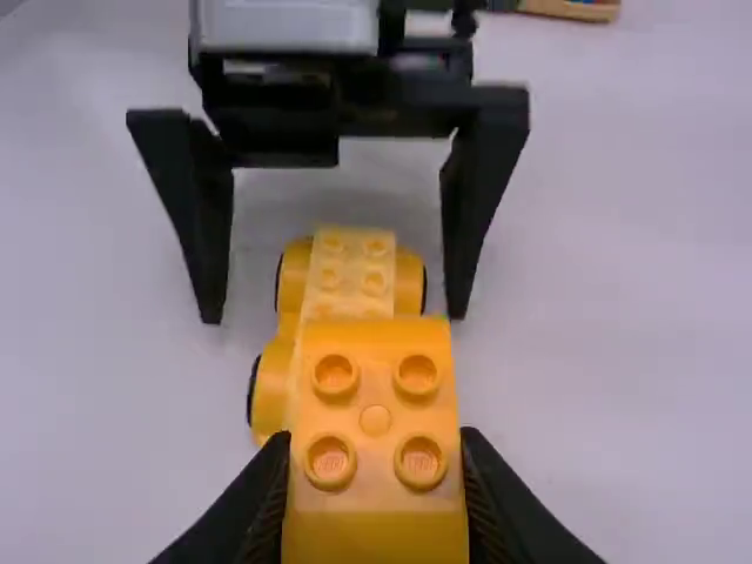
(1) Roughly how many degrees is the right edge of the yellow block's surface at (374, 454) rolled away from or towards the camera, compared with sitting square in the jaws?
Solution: 1° away from the camera.
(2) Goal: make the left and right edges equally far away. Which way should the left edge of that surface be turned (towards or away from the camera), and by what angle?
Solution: 0°.
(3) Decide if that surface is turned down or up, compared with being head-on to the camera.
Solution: Up.
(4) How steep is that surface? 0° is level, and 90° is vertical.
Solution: 7°.
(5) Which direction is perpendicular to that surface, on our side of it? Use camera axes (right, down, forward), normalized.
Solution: x=0.00, y=-0.53, z=-0.85
